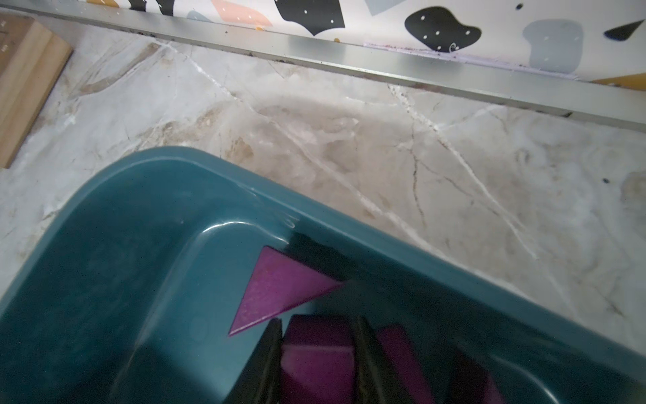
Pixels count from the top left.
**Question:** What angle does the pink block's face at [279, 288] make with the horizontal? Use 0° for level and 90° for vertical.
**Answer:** 2 deg

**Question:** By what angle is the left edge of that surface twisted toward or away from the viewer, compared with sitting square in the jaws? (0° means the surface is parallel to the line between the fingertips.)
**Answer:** Away by 8 deg

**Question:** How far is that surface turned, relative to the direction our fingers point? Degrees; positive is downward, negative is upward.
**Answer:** -40

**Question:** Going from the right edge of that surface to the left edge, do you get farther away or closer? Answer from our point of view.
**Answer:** Farther away

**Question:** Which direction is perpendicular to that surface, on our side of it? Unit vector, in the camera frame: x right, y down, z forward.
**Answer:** x=-0.13, y=-0.23, z=-0.96

